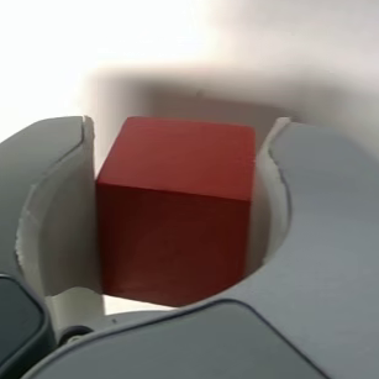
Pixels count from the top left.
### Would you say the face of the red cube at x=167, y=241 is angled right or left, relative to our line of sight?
left

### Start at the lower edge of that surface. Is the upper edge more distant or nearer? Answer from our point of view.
nearer

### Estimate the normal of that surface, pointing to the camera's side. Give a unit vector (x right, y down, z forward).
(-0.09, 0.48, -0.87)

